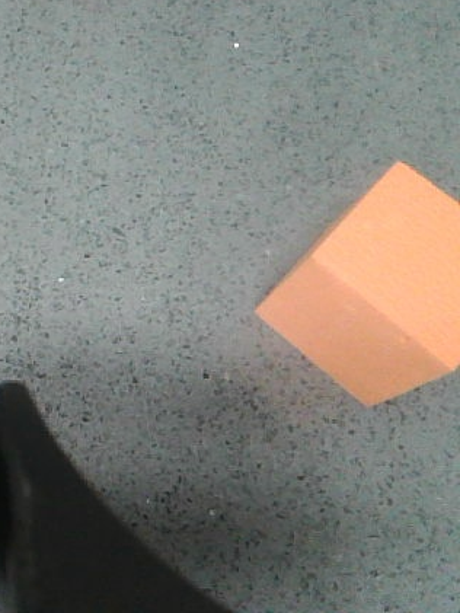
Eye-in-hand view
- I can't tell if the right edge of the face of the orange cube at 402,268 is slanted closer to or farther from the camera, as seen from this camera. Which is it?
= farther
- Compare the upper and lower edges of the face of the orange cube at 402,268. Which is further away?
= upper
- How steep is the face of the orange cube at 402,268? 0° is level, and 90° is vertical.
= 2 deg
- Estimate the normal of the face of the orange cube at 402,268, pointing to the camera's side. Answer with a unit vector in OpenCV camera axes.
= [0.30, -0.35, -0.89]
